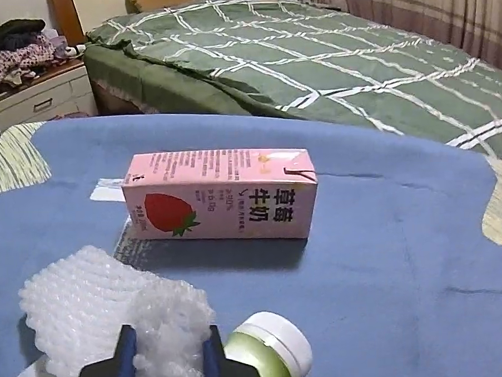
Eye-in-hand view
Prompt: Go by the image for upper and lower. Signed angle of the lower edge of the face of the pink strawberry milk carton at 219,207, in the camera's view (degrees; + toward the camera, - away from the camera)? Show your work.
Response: Normal (right, down, forward): x=0.06, y=0.58, z=-0.81
Result: -39

